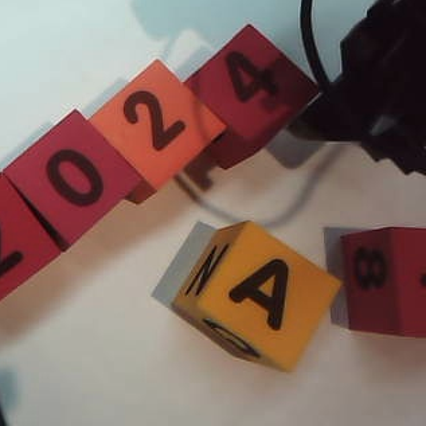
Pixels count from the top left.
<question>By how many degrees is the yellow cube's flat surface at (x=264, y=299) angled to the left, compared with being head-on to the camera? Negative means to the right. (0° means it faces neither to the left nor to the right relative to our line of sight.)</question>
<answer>-20</answer>
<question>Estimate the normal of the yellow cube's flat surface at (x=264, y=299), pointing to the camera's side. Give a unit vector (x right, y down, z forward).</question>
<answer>(0.28, -0.12, -0.95)</answer>
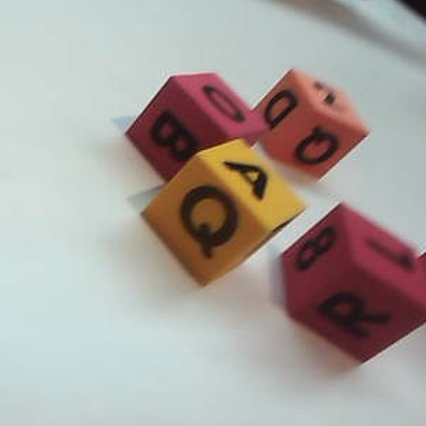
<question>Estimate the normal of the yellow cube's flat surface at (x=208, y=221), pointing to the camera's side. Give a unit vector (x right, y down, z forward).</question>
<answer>(-0.44, 0.21, -0.87)</answer>
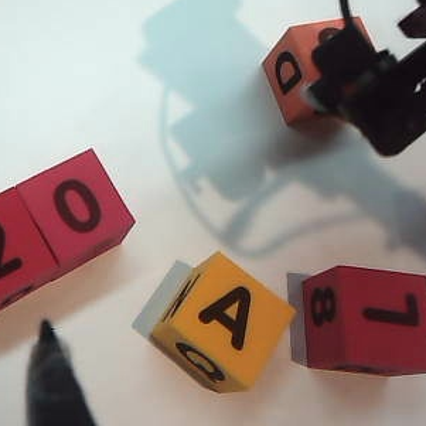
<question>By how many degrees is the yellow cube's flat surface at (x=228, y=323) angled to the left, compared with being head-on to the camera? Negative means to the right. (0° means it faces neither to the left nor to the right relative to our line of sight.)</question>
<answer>-18</answer>
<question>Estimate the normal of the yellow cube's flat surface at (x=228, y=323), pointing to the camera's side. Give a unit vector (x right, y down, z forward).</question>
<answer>(0.29, -0.27, -0.92)</answer>
